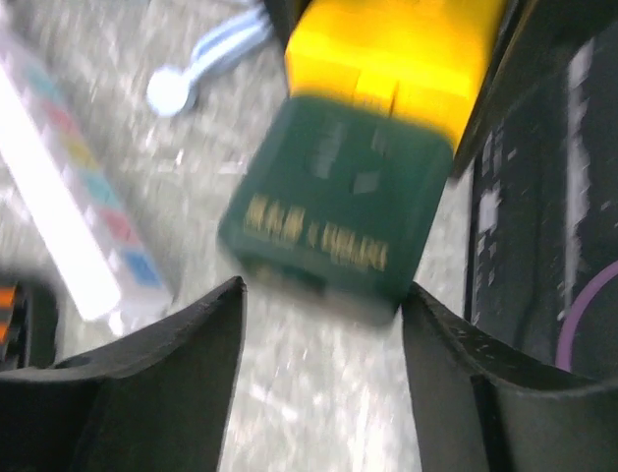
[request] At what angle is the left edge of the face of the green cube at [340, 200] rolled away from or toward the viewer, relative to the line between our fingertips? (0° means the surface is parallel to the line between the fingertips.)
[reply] 0 degrees.
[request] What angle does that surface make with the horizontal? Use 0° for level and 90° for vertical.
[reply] 17 degrees.
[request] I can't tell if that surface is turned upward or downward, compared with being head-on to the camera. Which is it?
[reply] Up.
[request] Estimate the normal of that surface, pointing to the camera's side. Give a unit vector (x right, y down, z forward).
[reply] (-0.07, -0.37, -0.93)
